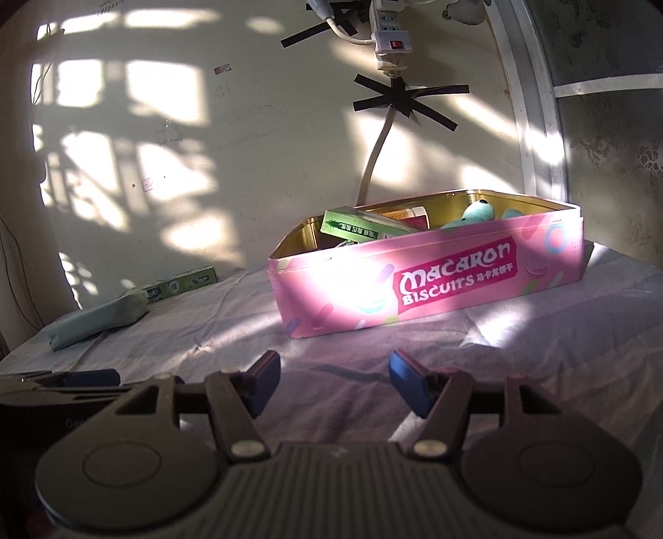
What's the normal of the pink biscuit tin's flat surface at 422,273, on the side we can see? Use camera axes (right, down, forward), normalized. [-0.04, 0.29, -0.96]
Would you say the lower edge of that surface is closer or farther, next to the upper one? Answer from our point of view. farther
